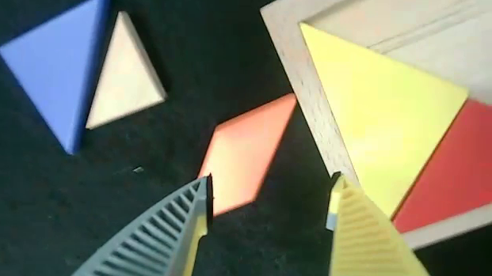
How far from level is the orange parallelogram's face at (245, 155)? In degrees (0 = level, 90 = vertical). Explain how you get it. Normal (right, down, forward): [0.02, 0.39, -0.92]
Up: [0.00, 0.39, -0.92]
Result: 1 degree
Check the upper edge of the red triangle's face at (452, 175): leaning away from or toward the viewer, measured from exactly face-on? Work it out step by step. Normal (right, down, forward): [0.02, 0.39, -0.92]
Result: toward the viewer
